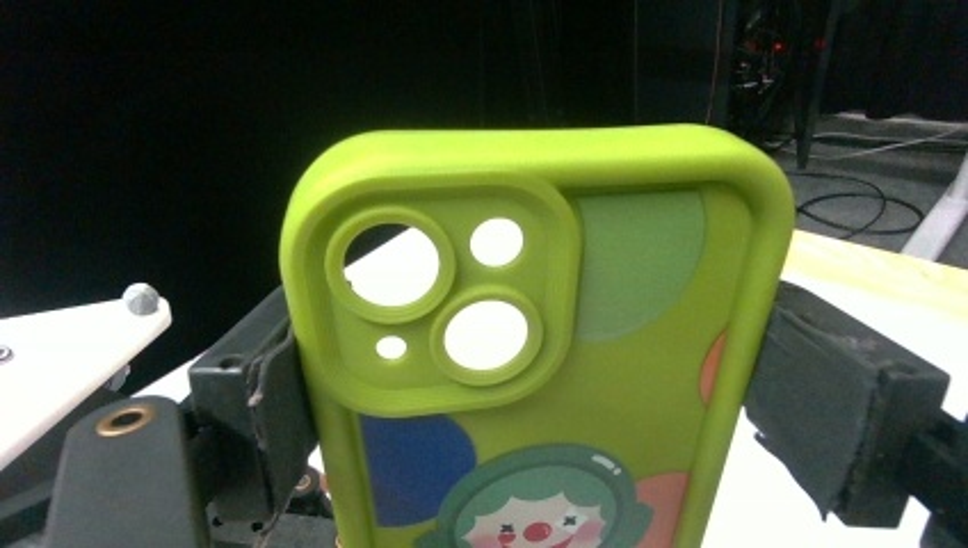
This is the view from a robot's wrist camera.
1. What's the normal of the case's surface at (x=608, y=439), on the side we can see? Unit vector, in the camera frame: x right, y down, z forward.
x=0.10, y=0.40, z=-0.91
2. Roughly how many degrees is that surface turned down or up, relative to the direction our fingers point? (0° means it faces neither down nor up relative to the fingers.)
Down by 5°
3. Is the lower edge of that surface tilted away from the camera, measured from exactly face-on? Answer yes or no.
Yes
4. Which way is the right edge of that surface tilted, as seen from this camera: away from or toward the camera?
Away from the camera
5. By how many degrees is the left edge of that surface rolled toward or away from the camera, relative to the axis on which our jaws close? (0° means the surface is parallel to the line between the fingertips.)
Toward the camera by 5°
